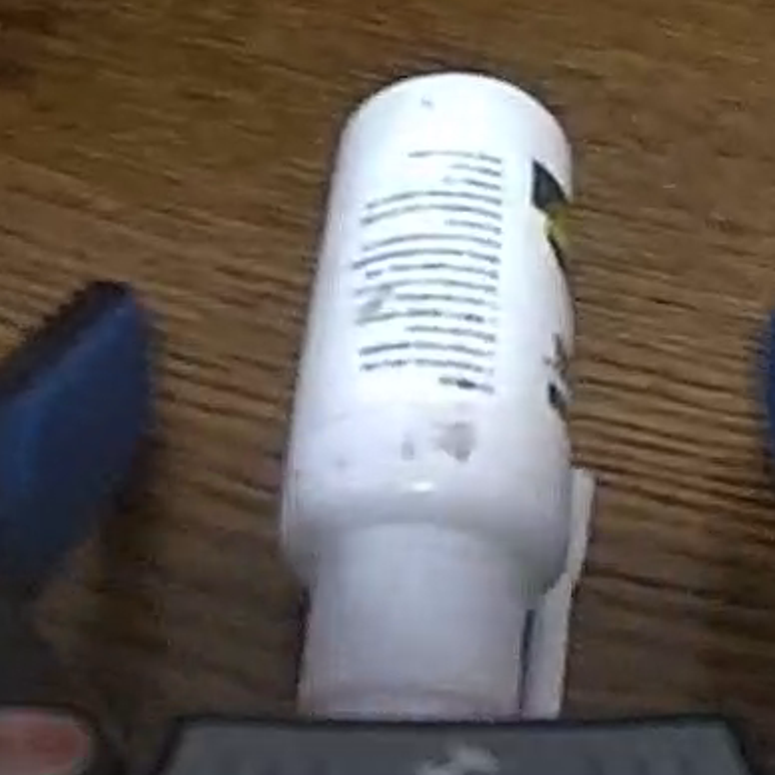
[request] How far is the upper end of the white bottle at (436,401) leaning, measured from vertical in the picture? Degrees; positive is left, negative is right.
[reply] -3
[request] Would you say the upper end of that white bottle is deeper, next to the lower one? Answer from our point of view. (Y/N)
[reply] Y
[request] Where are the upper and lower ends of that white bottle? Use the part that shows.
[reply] (455,75) and (418,725)
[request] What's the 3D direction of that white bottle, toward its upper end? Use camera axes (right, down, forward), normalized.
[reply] (0.07, -0.67, 0.74)
